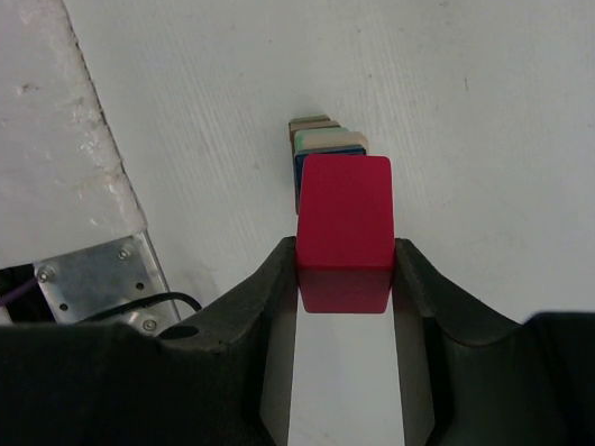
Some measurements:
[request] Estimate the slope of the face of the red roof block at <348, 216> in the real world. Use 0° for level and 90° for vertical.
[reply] 42 degrees
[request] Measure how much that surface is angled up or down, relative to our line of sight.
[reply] up by 25 degrees
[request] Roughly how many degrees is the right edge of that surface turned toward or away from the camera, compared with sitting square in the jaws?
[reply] away by 2 degrees
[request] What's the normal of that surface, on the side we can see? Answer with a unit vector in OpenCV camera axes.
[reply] [-0.07, -0.41, -0.91]
